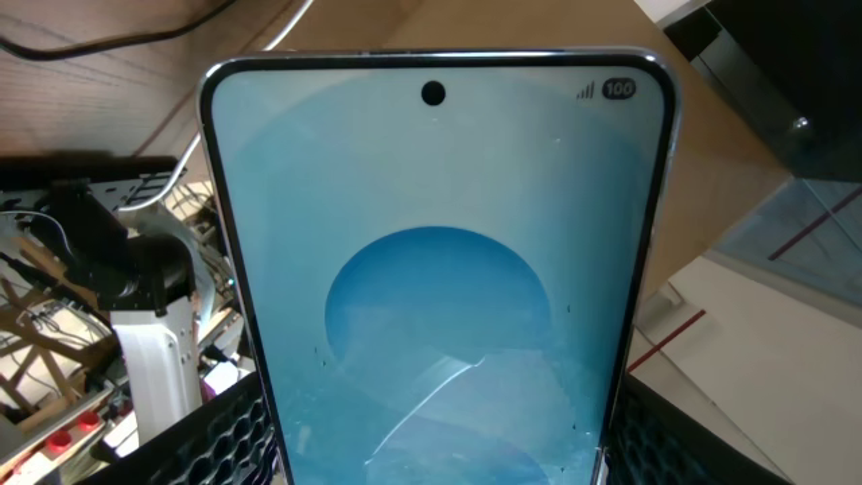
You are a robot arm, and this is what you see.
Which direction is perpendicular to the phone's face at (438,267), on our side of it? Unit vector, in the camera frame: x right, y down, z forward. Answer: (-0.06, 0.39, -0.92)
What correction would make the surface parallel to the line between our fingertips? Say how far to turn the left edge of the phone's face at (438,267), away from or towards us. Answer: Turn it 3 degrees towards us.
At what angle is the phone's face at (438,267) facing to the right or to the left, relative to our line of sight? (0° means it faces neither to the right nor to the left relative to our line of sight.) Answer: 3 degrees left.
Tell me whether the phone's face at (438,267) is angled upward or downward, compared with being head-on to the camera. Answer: Down.
